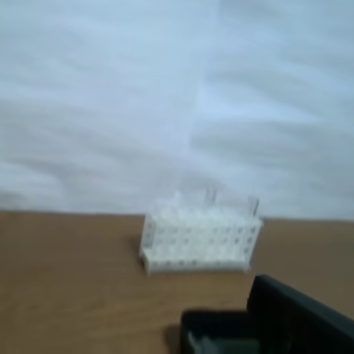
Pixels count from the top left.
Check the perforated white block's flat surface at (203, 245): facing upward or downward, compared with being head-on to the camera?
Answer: Down.
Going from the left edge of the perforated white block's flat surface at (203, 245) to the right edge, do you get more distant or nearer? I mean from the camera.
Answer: More distant.
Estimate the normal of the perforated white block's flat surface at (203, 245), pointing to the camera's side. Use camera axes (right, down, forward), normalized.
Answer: [0.38, 0.35, -0.86]
